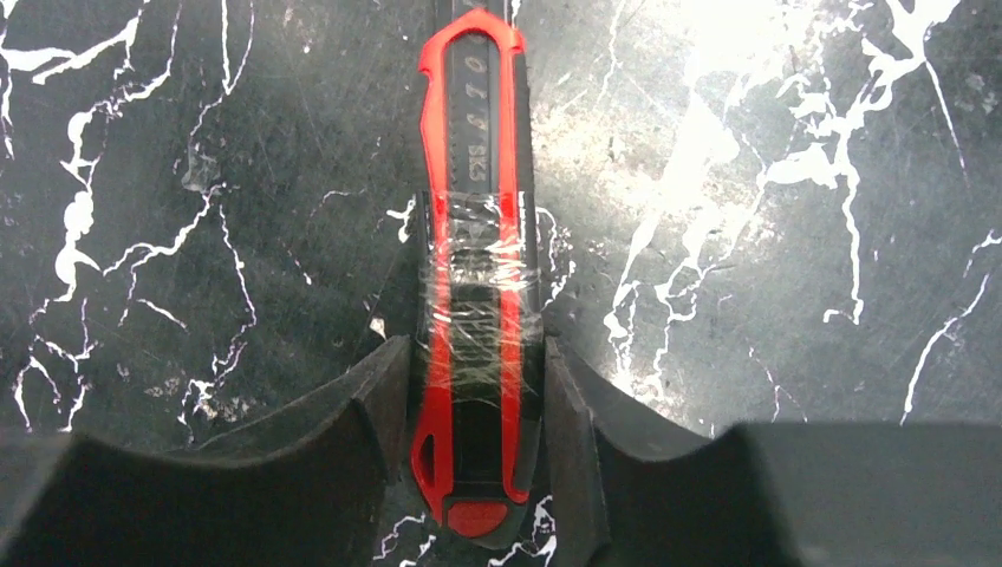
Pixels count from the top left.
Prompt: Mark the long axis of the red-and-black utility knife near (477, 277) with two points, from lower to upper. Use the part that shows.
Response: (484, 548) and (471, 0)

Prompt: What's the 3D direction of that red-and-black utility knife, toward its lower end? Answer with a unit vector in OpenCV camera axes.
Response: [0.02, 1.00, 0.09]

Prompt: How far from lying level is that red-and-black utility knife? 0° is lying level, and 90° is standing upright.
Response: 2 degrees.

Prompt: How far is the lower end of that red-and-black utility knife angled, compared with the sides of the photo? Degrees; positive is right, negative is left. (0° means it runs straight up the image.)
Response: 1

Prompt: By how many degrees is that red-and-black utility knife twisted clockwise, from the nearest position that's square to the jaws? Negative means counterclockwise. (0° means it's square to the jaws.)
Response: -1

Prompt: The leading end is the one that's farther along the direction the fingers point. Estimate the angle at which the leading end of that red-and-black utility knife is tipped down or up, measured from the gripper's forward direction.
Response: 46 degrees up.

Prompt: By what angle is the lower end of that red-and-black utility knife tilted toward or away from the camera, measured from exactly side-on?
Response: 6 degrees away.

